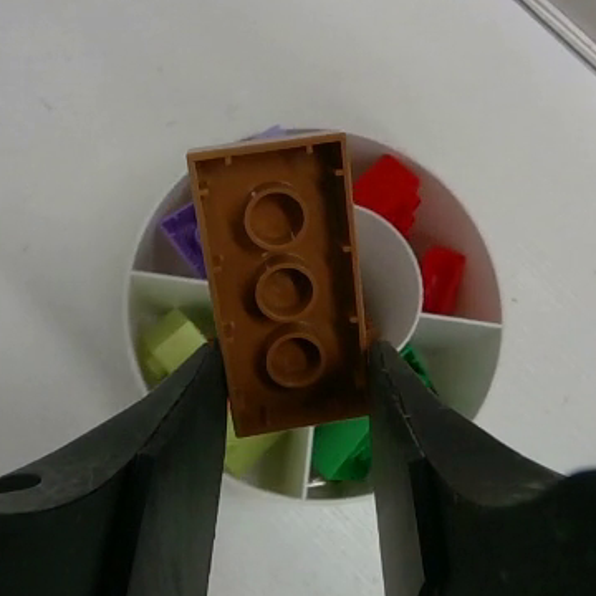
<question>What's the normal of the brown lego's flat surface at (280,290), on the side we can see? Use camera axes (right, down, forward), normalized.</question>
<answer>[0.10, 0.27, -0.96]</answer>
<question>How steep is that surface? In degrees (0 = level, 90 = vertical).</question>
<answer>29°</answer>
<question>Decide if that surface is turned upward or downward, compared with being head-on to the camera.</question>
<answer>Down</answer>
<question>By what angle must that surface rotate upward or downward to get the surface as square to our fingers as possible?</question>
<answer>Turn it down by 37°</answer>
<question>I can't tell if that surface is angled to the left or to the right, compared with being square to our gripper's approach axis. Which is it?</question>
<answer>Right</answer>
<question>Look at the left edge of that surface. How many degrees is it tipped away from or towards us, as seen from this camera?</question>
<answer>Towards by 4°</answer>
